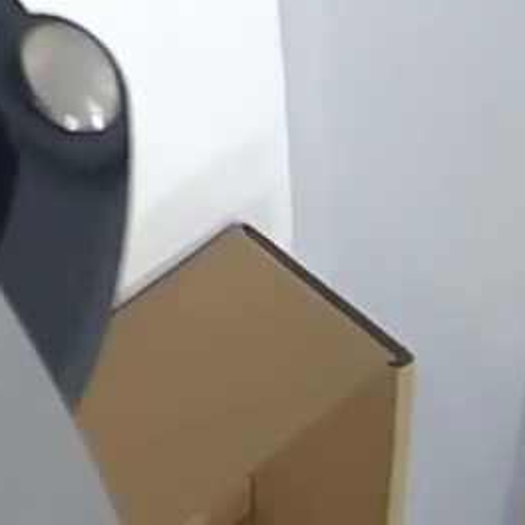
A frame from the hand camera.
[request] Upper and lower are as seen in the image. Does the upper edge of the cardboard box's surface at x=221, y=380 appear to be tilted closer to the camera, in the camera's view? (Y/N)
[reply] N
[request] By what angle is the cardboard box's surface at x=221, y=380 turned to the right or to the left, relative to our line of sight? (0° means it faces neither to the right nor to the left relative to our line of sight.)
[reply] 5° right
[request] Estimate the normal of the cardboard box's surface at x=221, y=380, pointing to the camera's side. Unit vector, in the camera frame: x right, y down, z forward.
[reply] (0.10, -0.44, -0.89)
